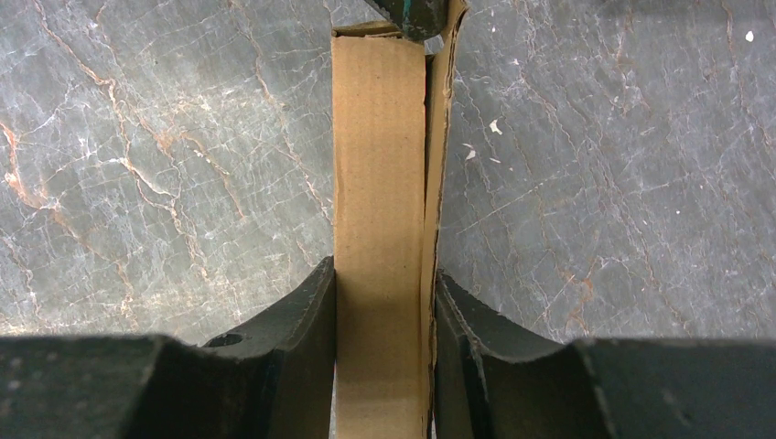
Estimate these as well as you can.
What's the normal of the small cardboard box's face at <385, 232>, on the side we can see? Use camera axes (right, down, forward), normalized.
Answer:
[0.02, 0.09, -1.00]
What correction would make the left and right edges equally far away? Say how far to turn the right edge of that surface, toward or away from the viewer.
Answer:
turn it toward the viewer by 1 deg
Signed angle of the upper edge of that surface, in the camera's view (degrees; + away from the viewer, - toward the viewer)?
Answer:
-7
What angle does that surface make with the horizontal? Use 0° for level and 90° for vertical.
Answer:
5 deg
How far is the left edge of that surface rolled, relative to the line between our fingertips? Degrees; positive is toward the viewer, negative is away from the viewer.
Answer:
1
